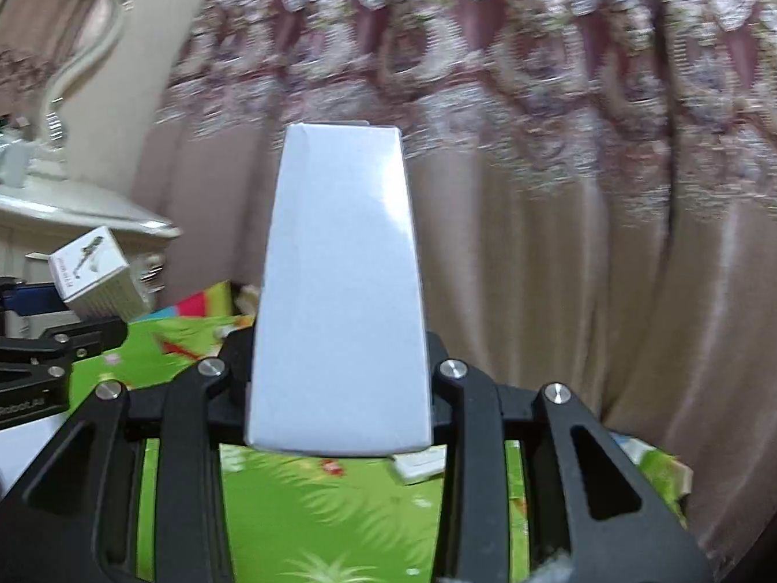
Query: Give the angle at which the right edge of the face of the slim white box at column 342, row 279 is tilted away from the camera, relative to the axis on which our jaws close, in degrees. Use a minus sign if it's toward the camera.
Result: 1
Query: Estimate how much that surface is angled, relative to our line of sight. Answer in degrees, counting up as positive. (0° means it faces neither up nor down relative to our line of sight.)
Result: 24
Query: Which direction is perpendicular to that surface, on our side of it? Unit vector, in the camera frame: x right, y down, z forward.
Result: x=0.16, y=-0.38, z=-0.91
